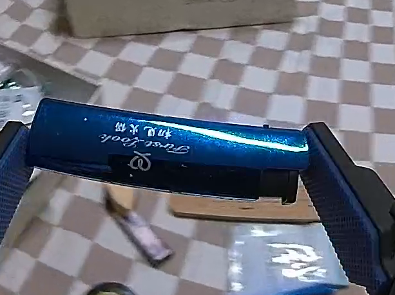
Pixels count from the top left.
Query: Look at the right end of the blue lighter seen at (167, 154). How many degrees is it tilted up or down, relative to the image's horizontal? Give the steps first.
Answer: Ends: right (307, 171); left (29, 127)
Result: Down by 9 deg
